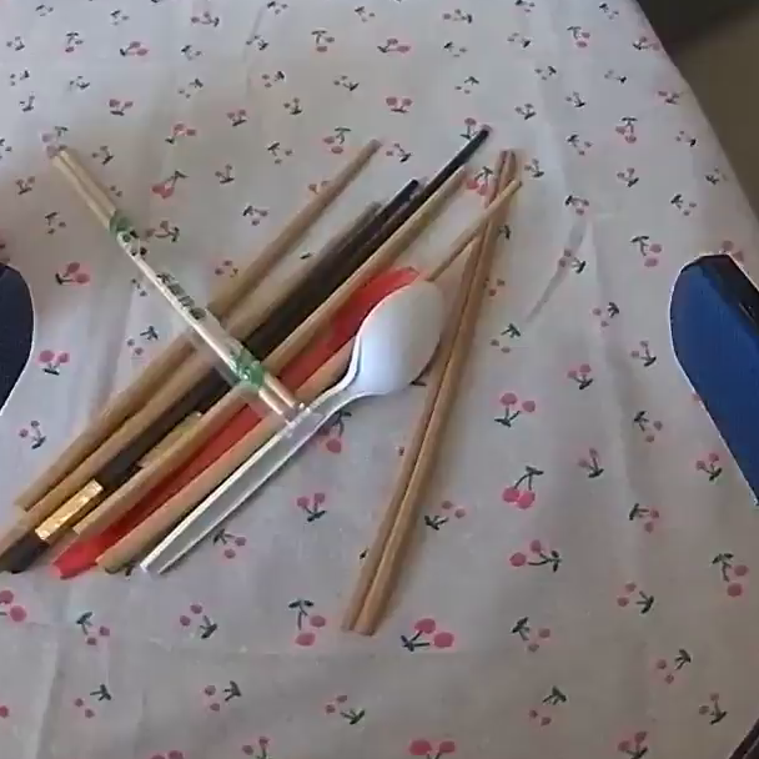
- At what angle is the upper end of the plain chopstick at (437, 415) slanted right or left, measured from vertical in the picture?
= 18° right
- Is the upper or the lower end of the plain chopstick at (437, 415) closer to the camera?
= Lower
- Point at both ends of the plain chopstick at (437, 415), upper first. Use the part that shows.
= (503, 189) and (360, 633)
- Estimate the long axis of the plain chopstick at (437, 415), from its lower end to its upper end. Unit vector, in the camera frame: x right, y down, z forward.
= [0.31, -0.86, 0.40]
